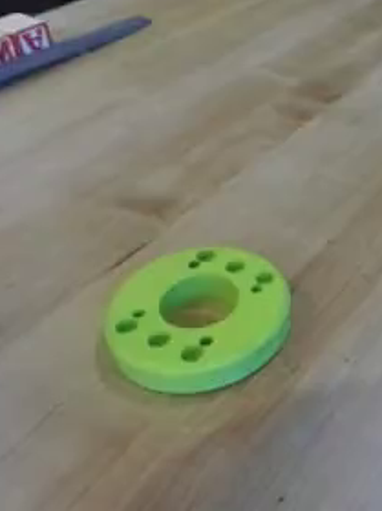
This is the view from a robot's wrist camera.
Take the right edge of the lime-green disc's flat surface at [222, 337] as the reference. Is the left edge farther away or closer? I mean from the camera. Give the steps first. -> Normal (right, down, forward): (-0.14, -0.73, -0.67)
Result: Farther away
